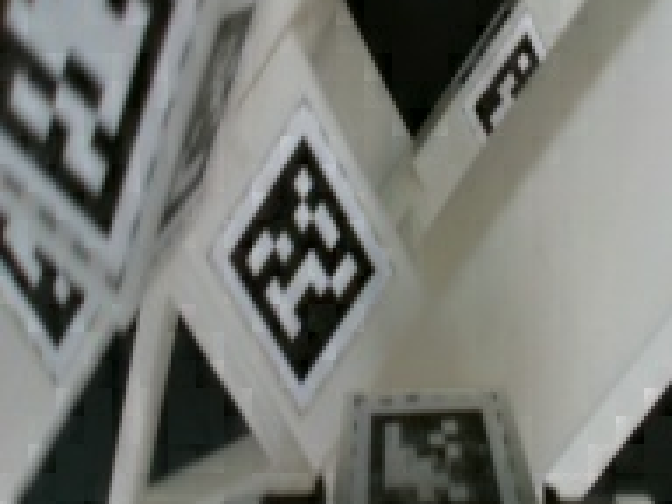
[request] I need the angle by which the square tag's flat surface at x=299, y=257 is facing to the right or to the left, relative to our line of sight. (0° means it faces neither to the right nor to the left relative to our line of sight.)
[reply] Left by 10 degrees.
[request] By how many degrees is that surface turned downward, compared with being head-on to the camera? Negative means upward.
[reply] 17
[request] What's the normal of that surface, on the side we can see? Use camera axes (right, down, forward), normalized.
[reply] [-0.10, 0.28, -0.95]
